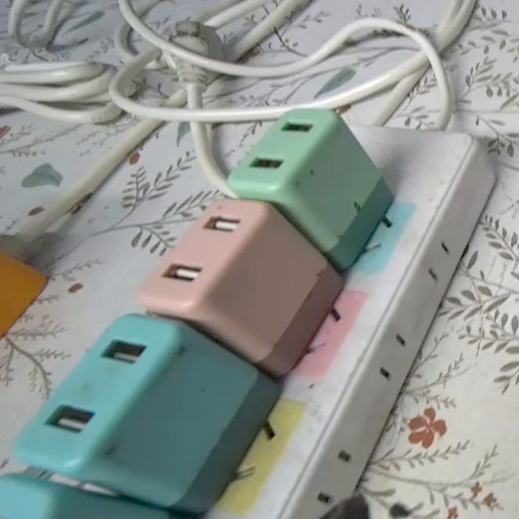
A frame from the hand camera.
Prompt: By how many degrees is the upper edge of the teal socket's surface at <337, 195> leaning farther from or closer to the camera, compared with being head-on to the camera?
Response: 8 degrees closer to the camera

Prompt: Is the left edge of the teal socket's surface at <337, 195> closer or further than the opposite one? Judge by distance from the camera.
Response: Closer

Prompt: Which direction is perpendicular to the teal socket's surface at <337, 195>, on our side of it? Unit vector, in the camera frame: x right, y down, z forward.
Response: x=0.66, y=0.15, z=-0.74

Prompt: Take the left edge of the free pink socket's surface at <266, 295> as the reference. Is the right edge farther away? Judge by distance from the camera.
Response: Yes

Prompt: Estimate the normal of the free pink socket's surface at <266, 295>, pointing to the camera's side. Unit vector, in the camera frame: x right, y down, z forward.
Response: x=0.64, y=0.13, z=-0.76

